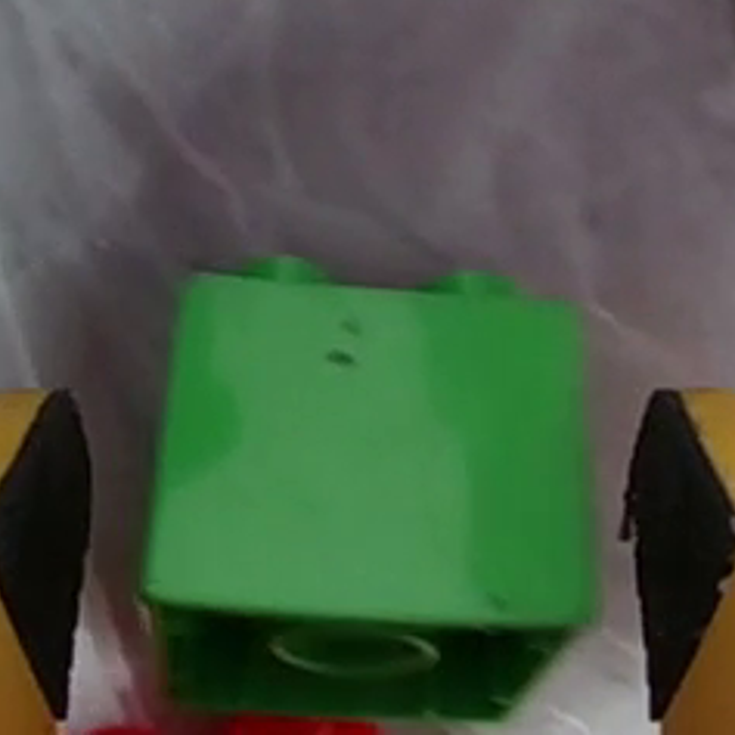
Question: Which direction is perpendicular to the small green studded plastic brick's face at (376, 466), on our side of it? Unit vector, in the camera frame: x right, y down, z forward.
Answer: [0.05, -0.35, -0.94]

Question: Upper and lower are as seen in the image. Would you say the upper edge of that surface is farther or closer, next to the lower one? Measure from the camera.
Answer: Farther.

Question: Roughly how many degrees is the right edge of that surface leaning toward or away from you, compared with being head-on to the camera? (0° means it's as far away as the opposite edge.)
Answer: Away by 3°.

